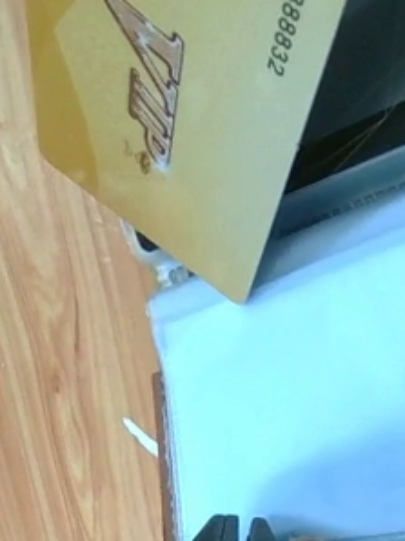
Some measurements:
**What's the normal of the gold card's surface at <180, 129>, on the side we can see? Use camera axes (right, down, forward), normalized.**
(-0.60, 0.56, -0.57)

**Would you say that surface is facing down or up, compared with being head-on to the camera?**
down

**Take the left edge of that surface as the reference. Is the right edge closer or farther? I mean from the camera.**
closer

